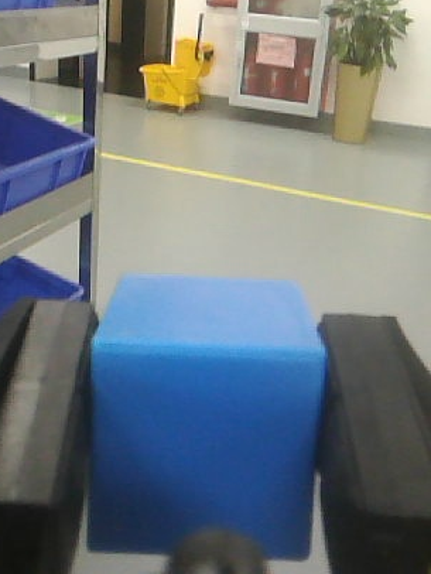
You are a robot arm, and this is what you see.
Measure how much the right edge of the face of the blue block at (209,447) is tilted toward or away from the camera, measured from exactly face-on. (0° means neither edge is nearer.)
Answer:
0 degrees
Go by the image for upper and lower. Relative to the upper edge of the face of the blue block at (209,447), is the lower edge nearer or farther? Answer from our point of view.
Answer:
Farther
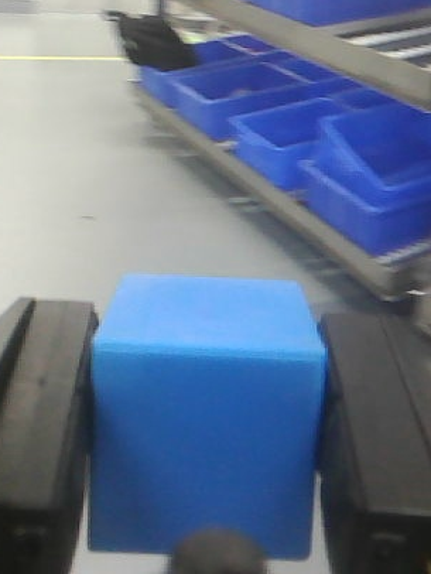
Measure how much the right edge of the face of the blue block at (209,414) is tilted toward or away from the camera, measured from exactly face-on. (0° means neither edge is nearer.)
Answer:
Toward by 1 degree
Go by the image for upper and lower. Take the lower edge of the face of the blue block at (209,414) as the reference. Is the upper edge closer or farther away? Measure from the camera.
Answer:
Closer
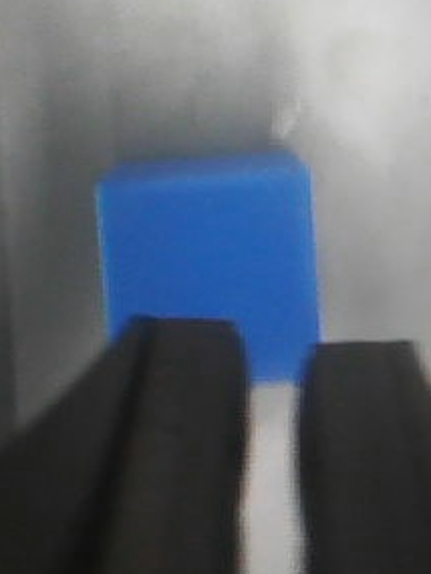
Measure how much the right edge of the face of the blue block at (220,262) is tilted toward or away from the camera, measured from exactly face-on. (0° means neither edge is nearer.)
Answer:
Away by 3 degrees
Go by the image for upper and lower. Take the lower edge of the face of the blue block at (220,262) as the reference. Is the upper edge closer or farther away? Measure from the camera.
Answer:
Closer
